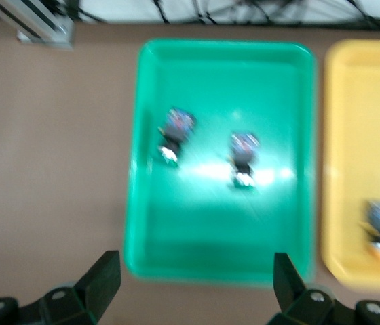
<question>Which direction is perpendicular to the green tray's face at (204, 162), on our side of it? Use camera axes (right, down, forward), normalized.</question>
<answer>x=-0.14, y=-0.10, z=-0.99</answer>
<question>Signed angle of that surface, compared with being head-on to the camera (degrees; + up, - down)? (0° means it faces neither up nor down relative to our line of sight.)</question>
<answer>6</answer>
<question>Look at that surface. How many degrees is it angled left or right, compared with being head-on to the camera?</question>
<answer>left by 5°</answer>
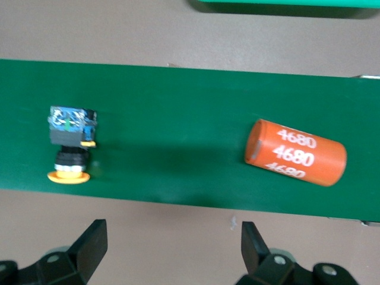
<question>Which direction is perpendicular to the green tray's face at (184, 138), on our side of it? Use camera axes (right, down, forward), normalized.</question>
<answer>x=-0.06, y=0.15, z=-0.99</answer>
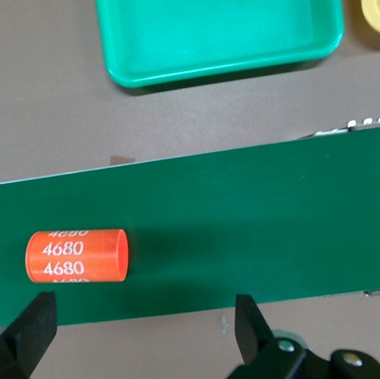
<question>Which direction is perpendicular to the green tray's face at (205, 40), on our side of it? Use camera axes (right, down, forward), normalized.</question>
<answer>x=0.01, y=0.04, z=-1.00</answer>
